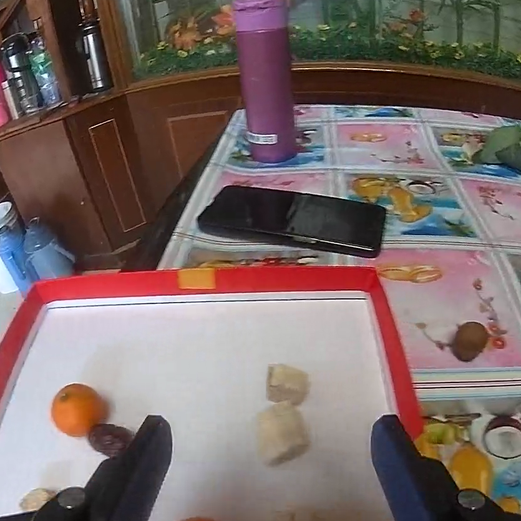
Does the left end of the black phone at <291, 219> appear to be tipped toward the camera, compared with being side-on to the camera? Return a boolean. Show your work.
Ends: left <199, 208>; right <383, 234>
Axis, right to left (right, down, forward): (-0.95, -0.16, 0.28)
Result: False
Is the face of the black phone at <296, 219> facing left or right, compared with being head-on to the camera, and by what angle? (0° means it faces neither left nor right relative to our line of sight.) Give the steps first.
Normal (right, down, forward): (-0.06, -0.76, -0.65)
Result: 0 deg.
